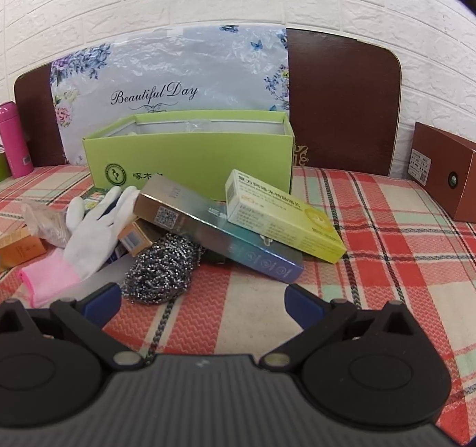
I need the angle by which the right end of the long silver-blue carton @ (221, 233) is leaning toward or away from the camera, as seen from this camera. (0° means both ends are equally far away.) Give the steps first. Ends: right (299, 277); left (141, 190)
Axis, left to right (right, down, forward): (0.86, 0.48, 0.16)
Result: 8 deg away from the camera
